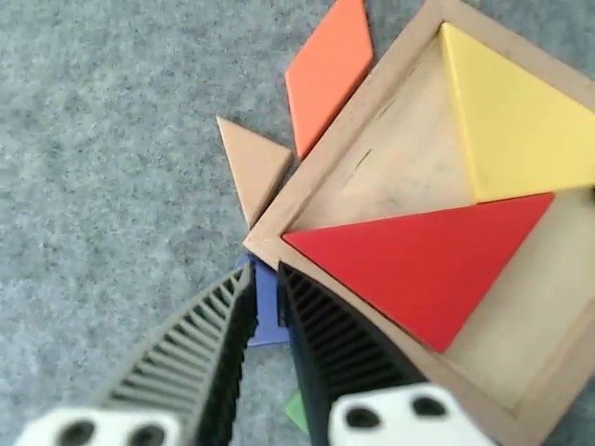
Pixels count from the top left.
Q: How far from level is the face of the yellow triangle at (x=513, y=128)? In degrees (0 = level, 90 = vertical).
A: 3°.
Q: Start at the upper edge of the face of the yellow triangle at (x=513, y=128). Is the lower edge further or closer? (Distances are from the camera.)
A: Closer.
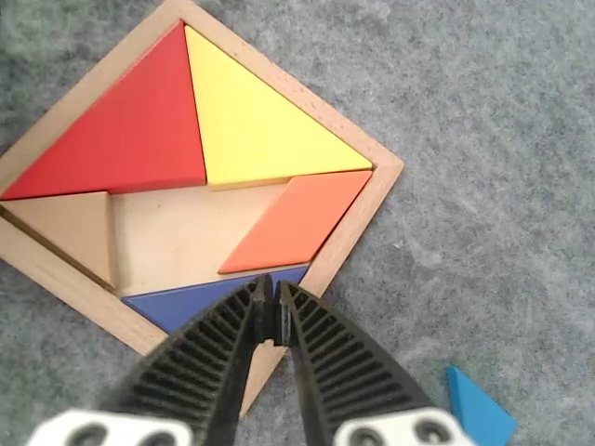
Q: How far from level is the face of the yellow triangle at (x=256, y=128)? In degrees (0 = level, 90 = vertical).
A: 0°.
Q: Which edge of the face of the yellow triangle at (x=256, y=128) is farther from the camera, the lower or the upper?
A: Upper.
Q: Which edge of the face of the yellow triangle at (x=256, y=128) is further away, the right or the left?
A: Right.
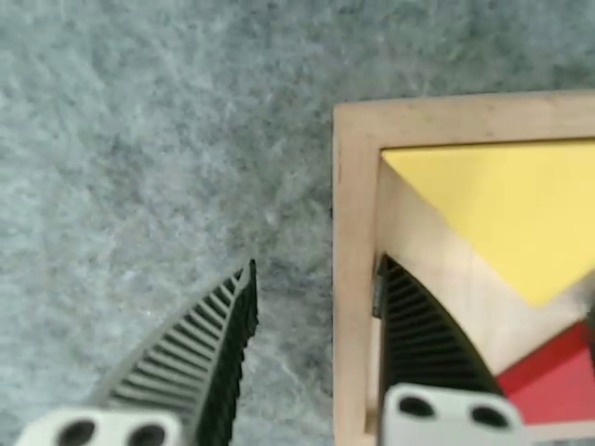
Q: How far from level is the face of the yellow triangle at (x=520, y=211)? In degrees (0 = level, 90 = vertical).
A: 3°.
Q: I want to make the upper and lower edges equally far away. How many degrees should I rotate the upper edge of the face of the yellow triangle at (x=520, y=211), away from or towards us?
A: Turn it away from us by 31°.
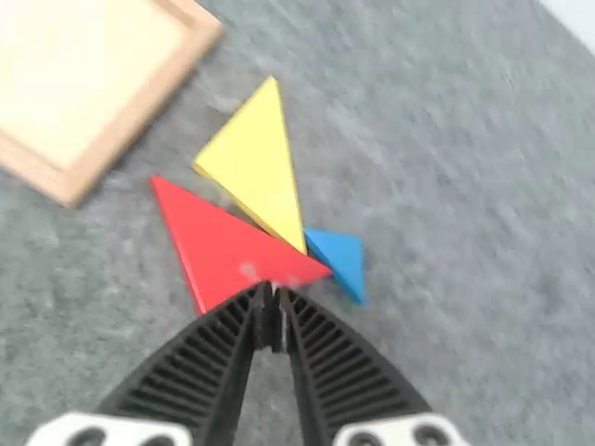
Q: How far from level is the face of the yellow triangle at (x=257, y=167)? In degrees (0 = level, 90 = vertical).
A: 1°.
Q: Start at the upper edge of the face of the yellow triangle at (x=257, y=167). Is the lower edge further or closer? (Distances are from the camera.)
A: Closer.
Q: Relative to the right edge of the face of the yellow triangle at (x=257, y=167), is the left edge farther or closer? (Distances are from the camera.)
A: Closer.
